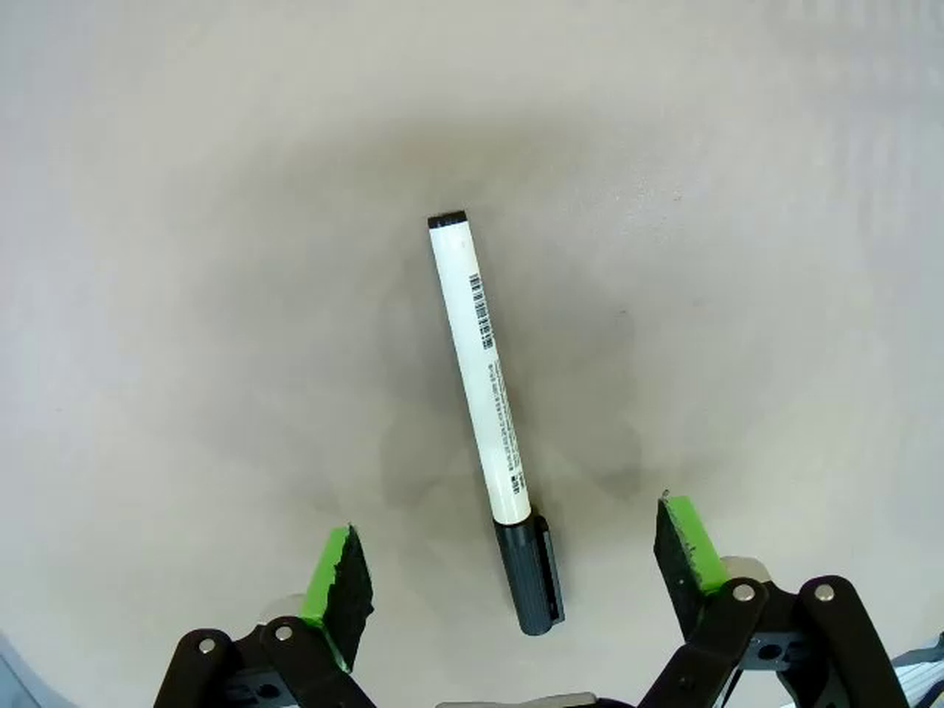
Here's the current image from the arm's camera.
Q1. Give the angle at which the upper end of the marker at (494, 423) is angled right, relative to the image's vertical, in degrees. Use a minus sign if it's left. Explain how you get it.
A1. Ends: upper (442, 214); lower (544, 633)
Result: -14

